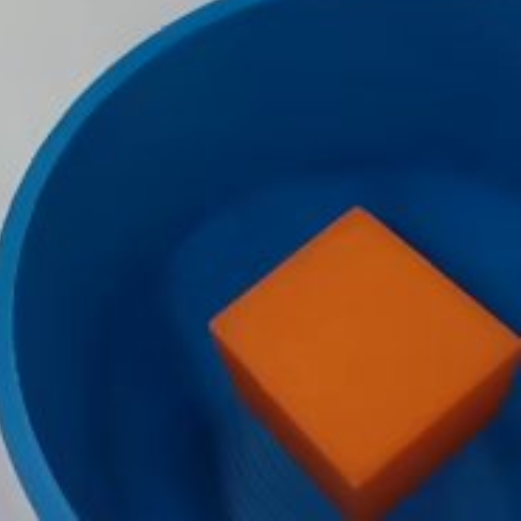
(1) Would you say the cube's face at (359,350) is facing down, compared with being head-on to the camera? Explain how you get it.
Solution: Normal (right, down, forward): [-0.11, -0.46, -0.88]
Result: No
